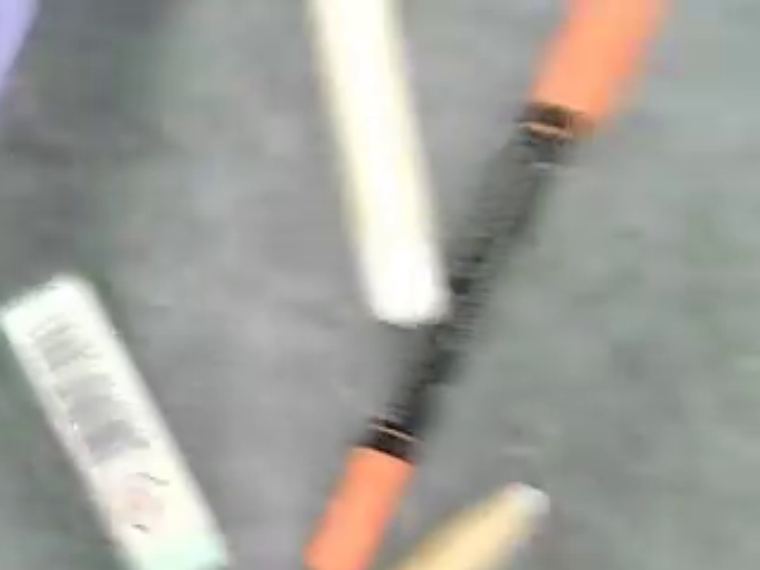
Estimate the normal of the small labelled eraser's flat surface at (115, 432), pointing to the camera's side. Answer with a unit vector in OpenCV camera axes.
(0.39, -0.16, -0.90)
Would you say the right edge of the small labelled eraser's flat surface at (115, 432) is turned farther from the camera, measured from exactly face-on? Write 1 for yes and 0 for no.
1
